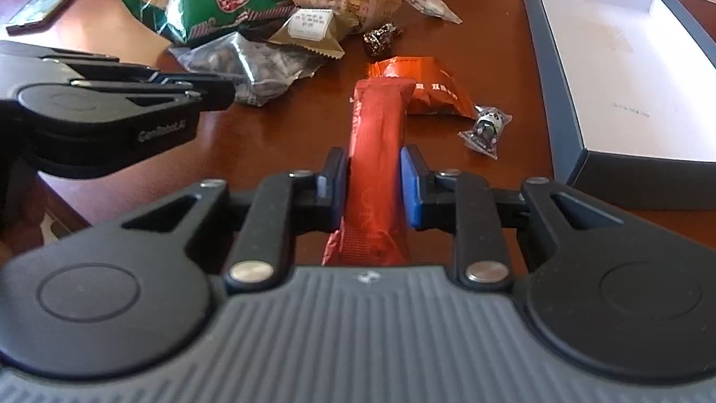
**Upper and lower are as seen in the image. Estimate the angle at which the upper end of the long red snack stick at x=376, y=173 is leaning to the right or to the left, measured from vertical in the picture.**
to the right by 6°

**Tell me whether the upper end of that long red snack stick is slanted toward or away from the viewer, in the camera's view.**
away from the viewer

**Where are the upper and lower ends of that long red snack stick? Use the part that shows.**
x=385, y=75 and x=366, y=269

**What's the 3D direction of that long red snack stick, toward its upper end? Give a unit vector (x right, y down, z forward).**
(0.11, -0.84, 0.54)

